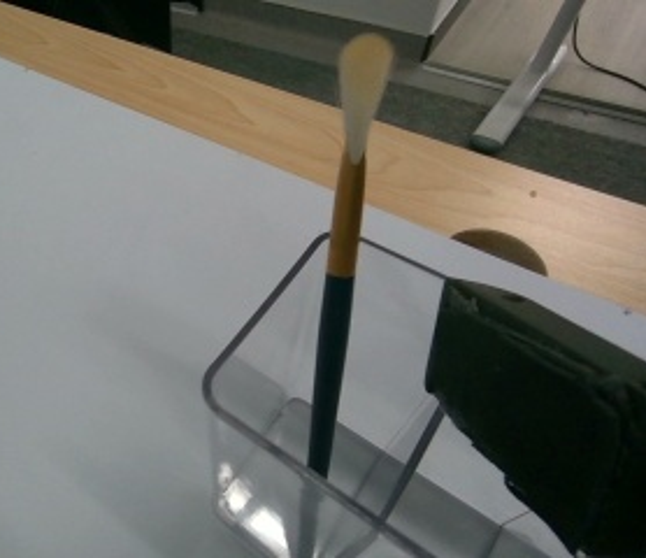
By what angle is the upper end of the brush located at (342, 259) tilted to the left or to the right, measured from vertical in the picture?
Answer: 7° to the right.
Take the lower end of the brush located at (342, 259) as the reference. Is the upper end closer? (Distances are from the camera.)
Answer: Yep.
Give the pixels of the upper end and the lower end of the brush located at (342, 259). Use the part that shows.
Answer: (369, 33) and (315, 473)
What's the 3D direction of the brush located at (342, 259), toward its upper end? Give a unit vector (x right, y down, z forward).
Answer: (0.09, -0.90, -0.42)
